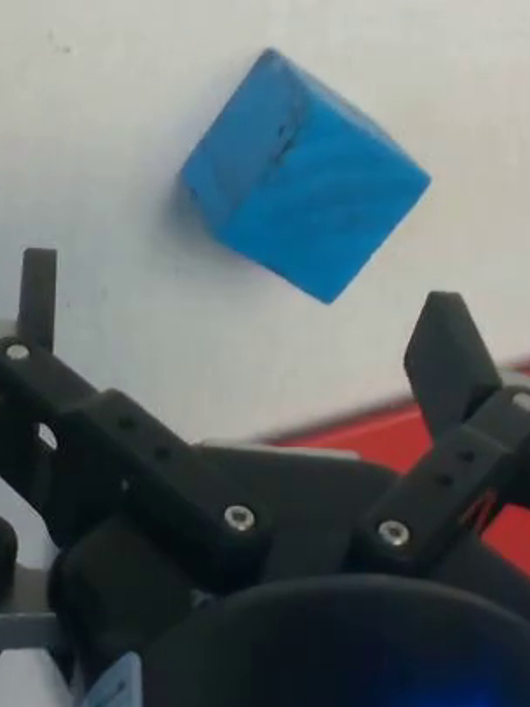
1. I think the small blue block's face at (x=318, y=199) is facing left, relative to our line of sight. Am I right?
No
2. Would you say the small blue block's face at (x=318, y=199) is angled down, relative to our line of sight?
Yes
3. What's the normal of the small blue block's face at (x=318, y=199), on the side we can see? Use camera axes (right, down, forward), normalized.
[0.27, 0.52, -0.81]
